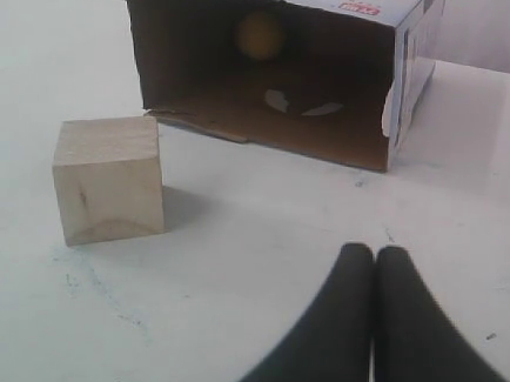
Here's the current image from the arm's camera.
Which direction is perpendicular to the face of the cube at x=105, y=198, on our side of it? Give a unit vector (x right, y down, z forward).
[0.16, 0.56, -0.81]
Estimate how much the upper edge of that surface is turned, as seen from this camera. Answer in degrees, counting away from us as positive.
-34
